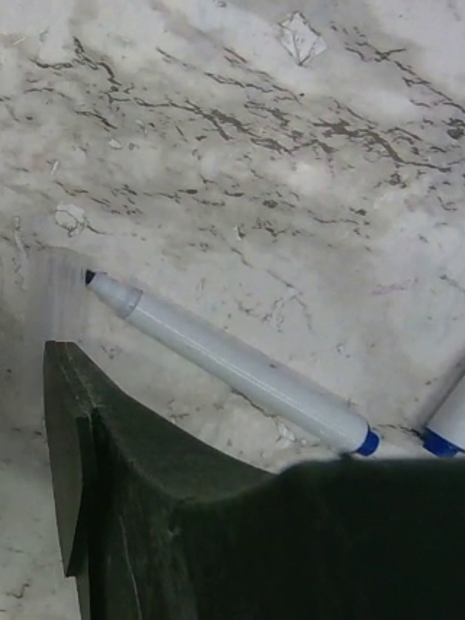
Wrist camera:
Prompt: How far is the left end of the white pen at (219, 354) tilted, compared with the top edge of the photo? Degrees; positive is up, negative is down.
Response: 30

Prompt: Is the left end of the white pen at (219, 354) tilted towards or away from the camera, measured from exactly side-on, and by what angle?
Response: 24° towards the camera

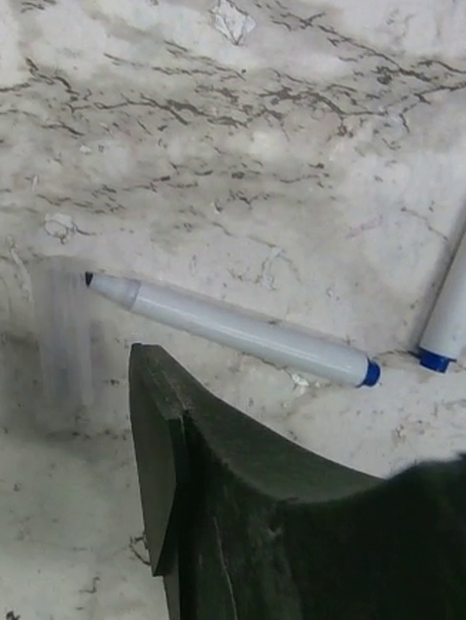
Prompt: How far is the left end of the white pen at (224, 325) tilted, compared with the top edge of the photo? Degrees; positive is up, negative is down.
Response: 19

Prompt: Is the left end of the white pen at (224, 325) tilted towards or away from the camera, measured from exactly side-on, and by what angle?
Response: 20° towards the camera

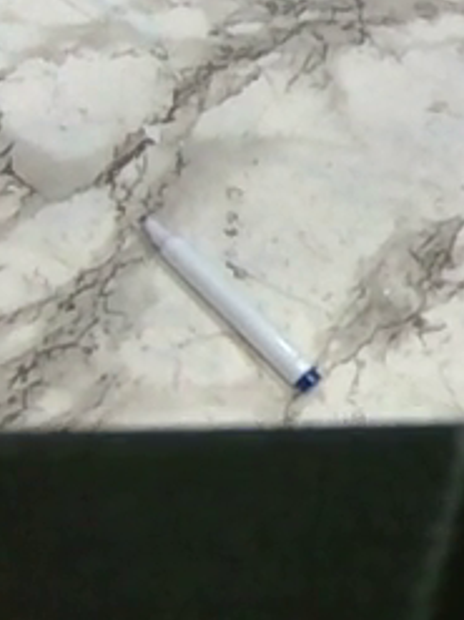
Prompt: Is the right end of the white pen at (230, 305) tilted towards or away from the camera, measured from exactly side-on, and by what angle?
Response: 10° towards the camera

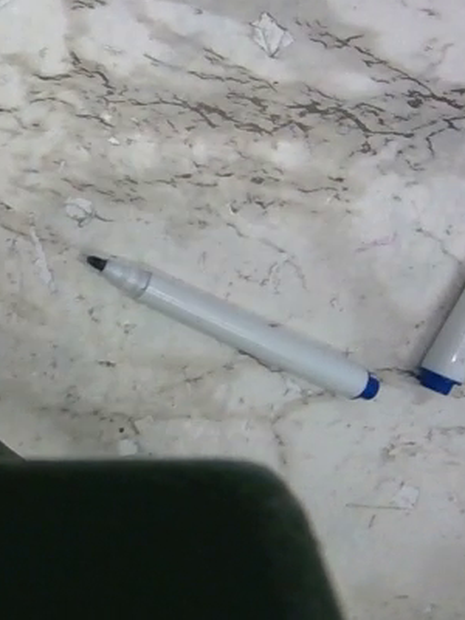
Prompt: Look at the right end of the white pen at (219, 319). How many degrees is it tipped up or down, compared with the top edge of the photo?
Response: 25° down

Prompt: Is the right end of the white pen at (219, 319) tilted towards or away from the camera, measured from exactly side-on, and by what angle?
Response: 26° away from the camera

